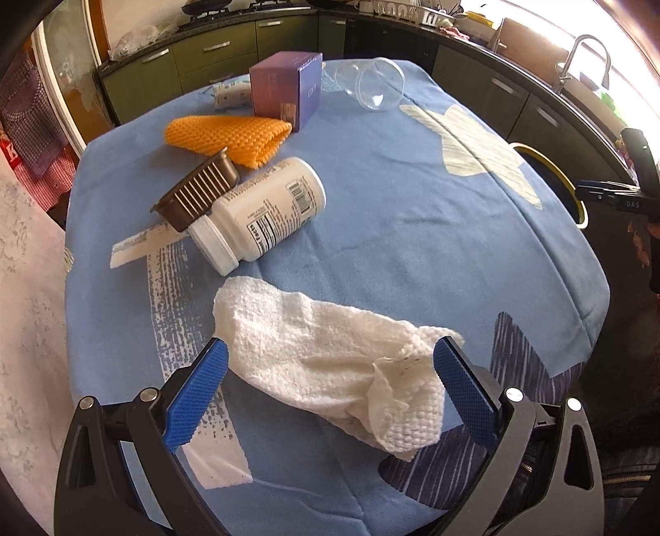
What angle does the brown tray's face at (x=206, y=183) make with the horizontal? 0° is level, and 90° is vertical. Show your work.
Normal (right, down, forward): (0.67, 0.29, -0.69)
Up: (0.06, -0.47, -0.88)
Result: 60°
